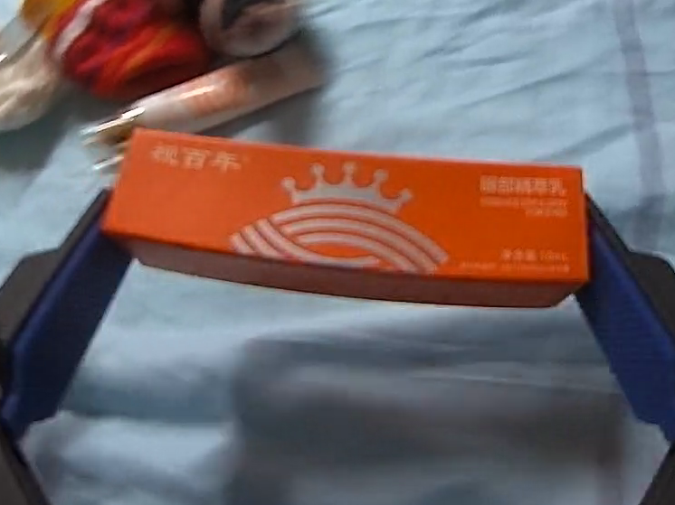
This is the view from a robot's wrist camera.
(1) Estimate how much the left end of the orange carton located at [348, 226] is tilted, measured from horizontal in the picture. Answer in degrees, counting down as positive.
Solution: -5
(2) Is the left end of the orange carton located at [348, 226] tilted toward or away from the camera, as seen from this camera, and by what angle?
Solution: 5 degrees away.
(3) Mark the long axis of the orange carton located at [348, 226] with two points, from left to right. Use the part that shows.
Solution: [107, 192] and [590, 238]
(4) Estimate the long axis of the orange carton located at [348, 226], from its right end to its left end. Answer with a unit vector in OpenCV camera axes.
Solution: (-0.99, -0.10, 0.08)
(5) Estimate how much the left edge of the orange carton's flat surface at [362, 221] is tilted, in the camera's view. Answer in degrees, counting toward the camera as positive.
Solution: 0
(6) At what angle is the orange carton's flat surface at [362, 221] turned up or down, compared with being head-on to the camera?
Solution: 20 degrees up.
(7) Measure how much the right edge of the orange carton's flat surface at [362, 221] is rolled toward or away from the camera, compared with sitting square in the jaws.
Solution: 2 degrees toward.
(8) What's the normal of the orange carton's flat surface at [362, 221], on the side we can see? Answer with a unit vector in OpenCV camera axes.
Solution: (-0.04, -0.30, -0.95)
